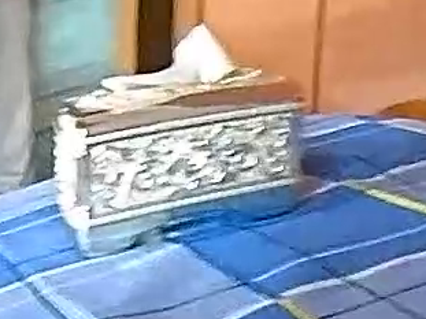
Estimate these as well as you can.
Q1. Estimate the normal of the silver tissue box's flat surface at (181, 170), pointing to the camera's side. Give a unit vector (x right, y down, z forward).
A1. [0.29, 0.22, -0.93]

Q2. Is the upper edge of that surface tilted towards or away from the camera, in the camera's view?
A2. towards

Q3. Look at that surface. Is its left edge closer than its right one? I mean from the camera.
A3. yep

